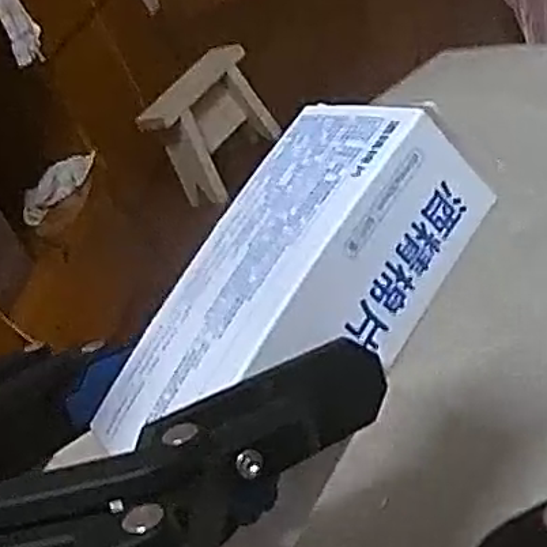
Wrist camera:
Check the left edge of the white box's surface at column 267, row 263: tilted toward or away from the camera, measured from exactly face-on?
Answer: away
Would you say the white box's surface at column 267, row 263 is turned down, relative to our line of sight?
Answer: nope
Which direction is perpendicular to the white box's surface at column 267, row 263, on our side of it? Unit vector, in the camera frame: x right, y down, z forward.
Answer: x=-0.68, y=-0.57, z=-0.46
